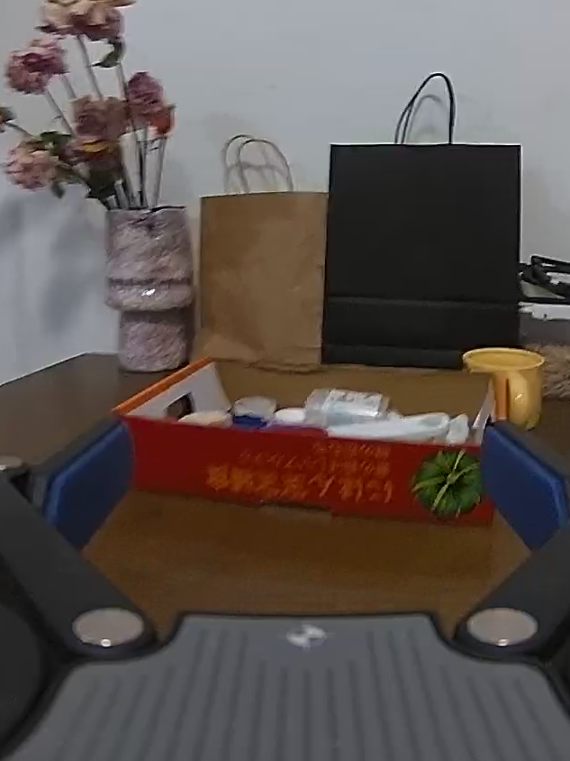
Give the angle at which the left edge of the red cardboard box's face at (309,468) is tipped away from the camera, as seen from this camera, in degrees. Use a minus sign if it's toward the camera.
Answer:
15
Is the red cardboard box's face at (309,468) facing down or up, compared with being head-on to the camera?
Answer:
Down
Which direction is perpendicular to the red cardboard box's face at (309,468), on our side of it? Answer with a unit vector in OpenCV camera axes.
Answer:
(-0.26, 0.30, -0.92)
